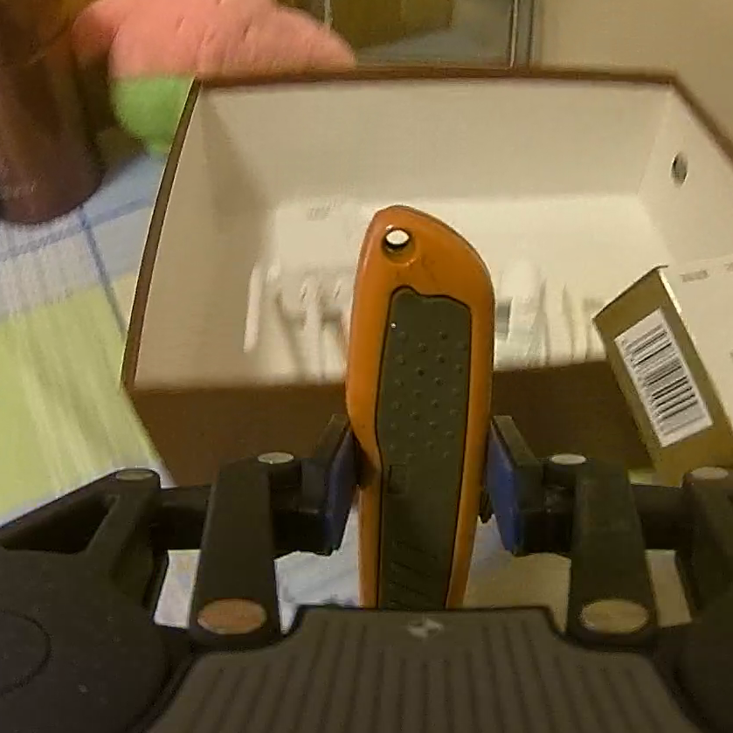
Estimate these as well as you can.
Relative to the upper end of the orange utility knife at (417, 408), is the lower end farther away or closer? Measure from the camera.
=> Farther away
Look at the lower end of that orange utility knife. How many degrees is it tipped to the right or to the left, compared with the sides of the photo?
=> 2° left
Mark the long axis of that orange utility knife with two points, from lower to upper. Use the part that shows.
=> (409, 608) and (425, 206)
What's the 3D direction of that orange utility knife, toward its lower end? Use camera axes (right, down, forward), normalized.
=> (-0.04, 1.00, 0.07)
